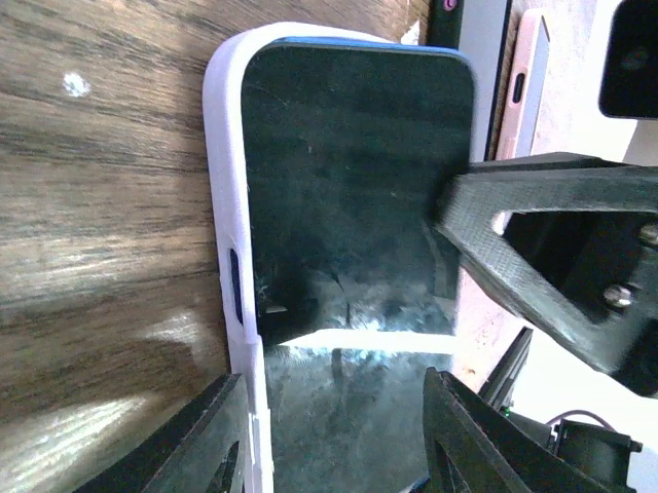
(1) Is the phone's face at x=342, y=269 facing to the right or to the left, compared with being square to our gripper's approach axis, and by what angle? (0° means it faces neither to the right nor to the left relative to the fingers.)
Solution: To the right by 36 degrees.
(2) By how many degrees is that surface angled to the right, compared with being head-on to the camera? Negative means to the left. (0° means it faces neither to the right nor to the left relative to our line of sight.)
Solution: 37
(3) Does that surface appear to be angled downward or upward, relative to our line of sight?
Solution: Downward.
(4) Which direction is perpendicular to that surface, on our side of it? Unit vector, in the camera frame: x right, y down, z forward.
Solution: x=0.56, y=0.19, z=-0.80
